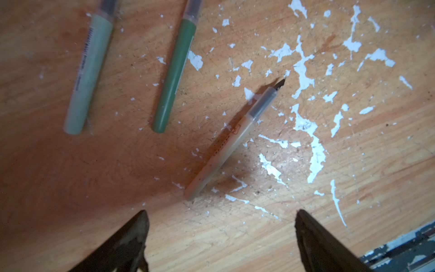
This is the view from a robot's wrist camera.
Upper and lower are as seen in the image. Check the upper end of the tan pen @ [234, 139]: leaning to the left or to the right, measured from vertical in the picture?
right
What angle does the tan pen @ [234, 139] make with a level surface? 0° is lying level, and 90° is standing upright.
1°
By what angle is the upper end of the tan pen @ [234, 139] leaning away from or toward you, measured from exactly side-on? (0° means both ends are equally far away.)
0°
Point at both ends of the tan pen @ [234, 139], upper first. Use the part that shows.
[283, 78] and [186, 198]
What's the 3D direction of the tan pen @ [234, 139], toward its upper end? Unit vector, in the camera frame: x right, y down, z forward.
x=0.65, y=-0.76, z=-0.06
